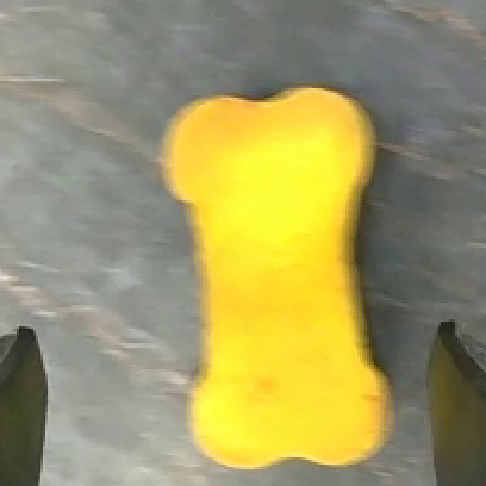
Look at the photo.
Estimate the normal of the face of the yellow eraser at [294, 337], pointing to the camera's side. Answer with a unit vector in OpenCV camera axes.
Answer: [-0.04, 0.22, -0.97]
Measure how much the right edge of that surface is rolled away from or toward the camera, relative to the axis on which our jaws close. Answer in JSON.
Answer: {"direction": "toward", "degrees": 2}
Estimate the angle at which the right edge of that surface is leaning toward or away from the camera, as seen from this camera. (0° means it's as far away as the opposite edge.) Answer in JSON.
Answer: {"direction": "none", "degrees": 0}
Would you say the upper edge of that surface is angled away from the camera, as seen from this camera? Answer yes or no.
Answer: No
